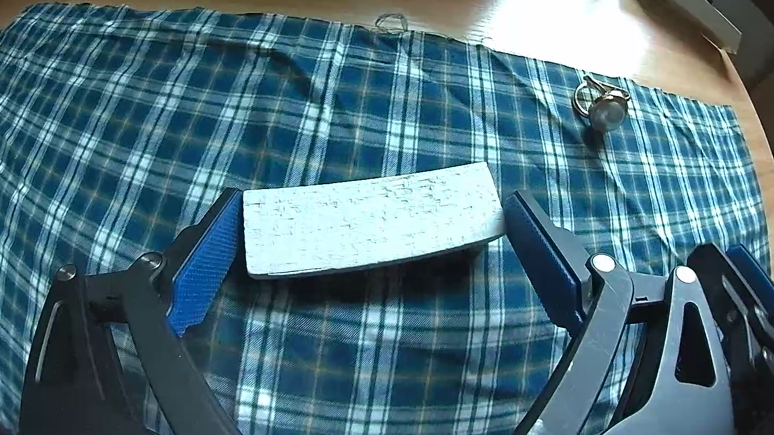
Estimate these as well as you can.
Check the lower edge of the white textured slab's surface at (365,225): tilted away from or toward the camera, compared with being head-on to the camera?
toward
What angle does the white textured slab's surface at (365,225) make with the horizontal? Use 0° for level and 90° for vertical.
4 degrees
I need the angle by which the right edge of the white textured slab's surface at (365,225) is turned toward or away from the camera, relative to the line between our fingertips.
2 degrees away
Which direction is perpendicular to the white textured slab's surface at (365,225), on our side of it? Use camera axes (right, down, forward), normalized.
x=0.07, y=-0.30, z=-0.95
